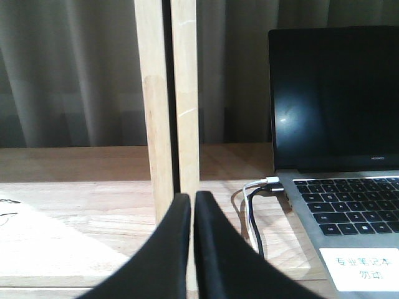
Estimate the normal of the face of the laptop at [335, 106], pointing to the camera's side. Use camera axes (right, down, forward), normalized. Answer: x=0.03, y=0.01, z=-1.00
